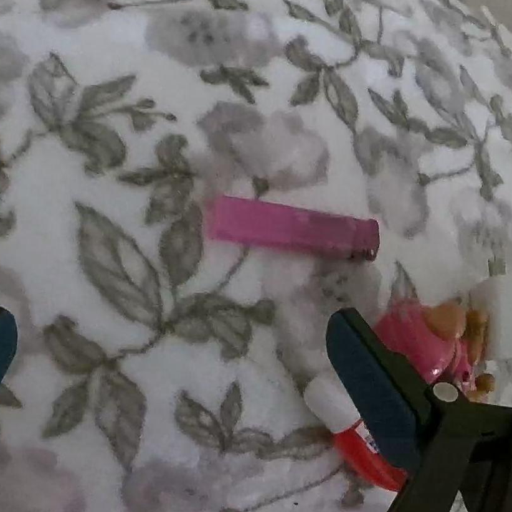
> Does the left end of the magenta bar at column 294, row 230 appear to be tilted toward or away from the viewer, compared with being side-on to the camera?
toward
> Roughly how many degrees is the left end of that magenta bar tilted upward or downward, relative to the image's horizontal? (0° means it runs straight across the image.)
up by 9 deg
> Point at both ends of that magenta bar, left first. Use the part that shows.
column 208, row 216 and column 379, row 244
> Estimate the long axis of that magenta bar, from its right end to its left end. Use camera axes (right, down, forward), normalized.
[-0.96, -0.15, -0.24]
